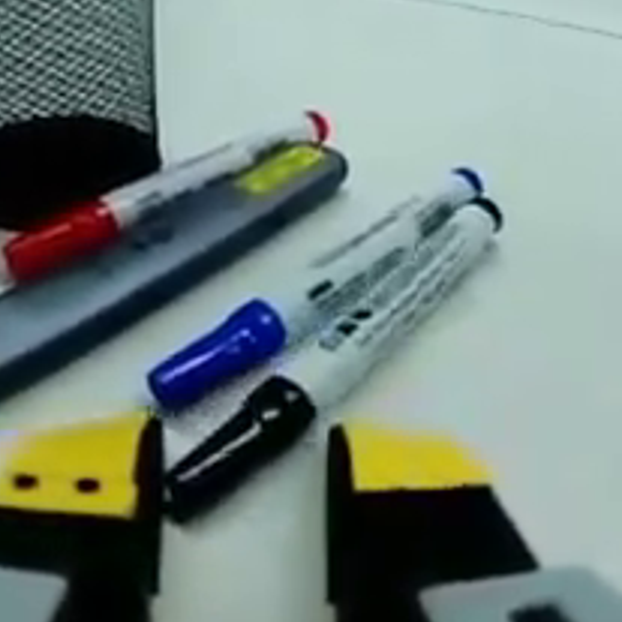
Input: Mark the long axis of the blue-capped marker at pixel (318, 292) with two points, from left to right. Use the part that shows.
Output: (154, 400) and (475, 173)
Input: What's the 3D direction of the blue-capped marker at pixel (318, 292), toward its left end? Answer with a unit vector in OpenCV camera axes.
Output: [-0.66, 0.48, -0.57]
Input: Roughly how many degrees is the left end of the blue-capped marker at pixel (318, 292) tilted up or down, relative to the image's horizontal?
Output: down by 35 deg
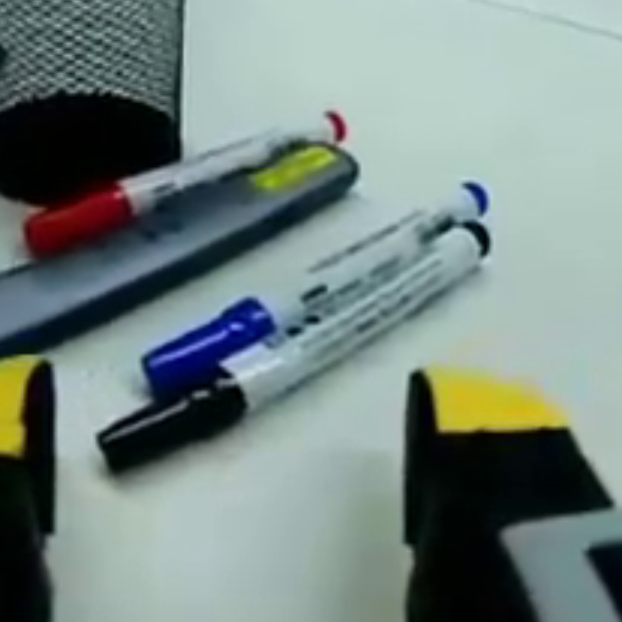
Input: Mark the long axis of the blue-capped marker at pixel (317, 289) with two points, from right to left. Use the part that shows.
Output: (484, 190) and (143, 376)
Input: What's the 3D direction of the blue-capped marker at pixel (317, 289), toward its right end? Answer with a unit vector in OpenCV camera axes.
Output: [0.73, -0.42, 0.54]
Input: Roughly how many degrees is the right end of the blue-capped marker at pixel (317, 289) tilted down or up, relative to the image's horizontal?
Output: up by 29 deg
